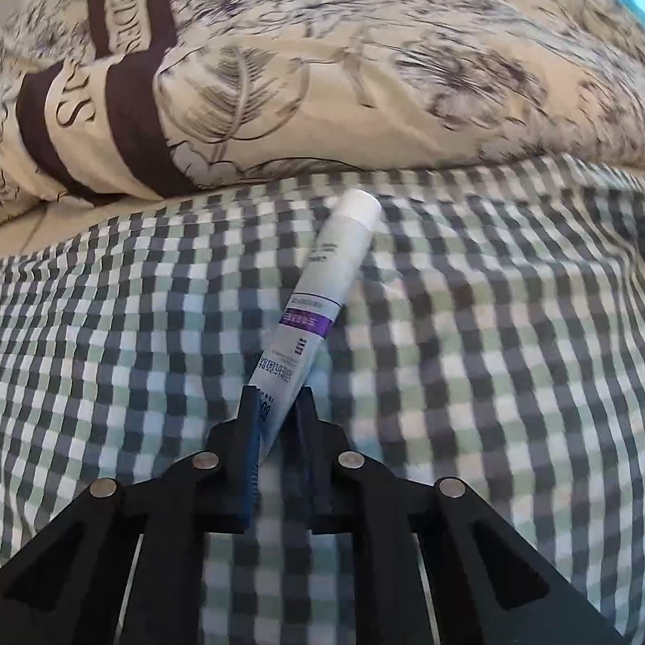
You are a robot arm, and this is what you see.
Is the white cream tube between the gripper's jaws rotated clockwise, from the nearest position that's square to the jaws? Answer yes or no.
Yes
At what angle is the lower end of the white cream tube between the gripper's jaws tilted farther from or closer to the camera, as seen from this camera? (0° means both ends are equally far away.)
14 degrees closer to the camera
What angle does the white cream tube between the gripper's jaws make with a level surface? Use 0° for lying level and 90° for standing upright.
14 degrees
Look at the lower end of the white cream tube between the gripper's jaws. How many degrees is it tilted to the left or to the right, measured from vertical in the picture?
23 degrees to the left
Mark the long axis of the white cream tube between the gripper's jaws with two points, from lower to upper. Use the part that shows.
(249, 451) and (361, 190)
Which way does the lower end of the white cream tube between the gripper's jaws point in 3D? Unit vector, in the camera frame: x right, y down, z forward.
[-0.37, 0.90, -0.22]
